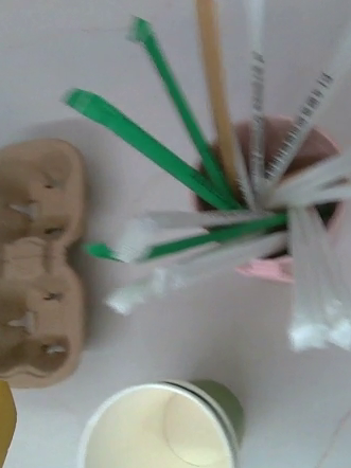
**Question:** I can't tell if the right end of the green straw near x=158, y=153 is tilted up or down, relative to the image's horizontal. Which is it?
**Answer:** down

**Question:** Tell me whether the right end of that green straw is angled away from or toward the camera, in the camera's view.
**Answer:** away from the camera

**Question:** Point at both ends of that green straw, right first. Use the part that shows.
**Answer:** x=235, y=212 and x=71, y=87

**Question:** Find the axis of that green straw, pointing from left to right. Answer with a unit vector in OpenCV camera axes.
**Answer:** x=0.71, y=0.44, z=0.55

